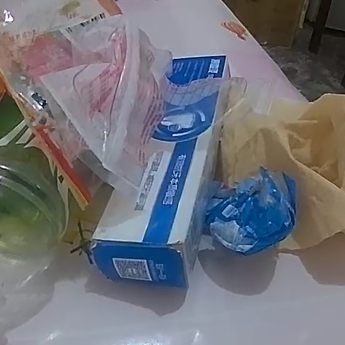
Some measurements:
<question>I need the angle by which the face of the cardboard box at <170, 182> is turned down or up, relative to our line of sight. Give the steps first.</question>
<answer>Normal (right, down, forward): [-0.14, -0.76, -0.63]
Result: 49° up.</answer>
